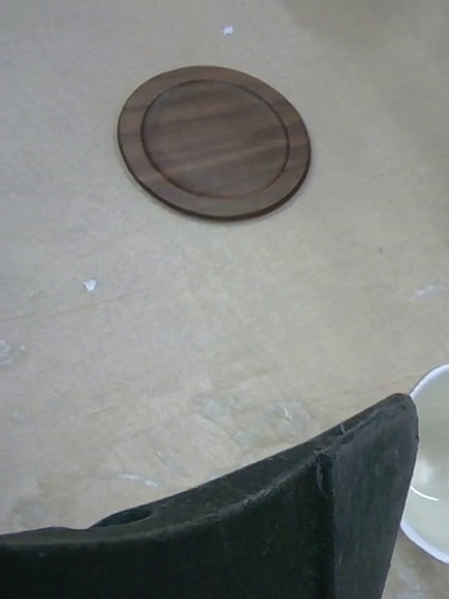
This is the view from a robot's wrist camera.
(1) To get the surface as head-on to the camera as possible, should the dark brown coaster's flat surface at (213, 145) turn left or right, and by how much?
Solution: turn it 6 deg right
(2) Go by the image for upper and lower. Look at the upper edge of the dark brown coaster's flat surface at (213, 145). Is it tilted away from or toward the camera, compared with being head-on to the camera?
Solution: away from the camera
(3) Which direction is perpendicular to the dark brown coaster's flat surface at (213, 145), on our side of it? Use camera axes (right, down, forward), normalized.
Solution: x=-0.12, y=-0.27, z=-0.96
